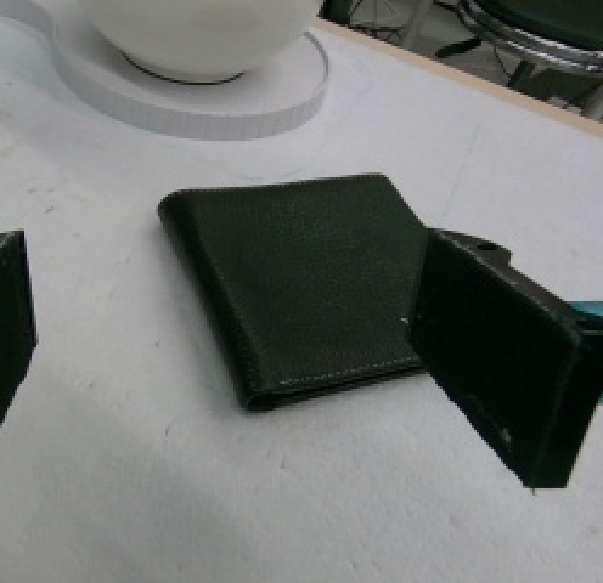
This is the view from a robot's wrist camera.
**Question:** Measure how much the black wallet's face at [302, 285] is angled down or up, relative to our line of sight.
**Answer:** Up by 43°

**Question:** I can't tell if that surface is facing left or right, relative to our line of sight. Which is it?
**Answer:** Right

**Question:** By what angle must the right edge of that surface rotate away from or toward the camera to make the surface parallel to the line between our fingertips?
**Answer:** Turn it toward the camera by 8°

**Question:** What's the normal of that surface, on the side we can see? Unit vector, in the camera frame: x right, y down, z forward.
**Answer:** [0.31, -0.64, -0.70]

